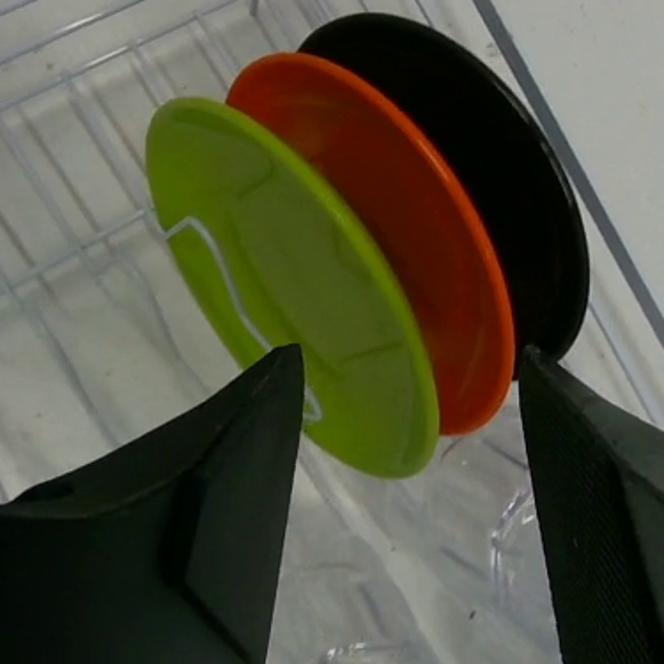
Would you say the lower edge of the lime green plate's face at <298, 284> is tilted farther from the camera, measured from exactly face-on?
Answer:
Yep.
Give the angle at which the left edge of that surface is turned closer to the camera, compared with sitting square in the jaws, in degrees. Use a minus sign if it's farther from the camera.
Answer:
-42
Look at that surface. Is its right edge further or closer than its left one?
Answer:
Closer.
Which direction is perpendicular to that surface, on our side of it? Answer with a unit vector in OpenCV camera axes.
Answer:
(-0.72, 0.55, -0.42)
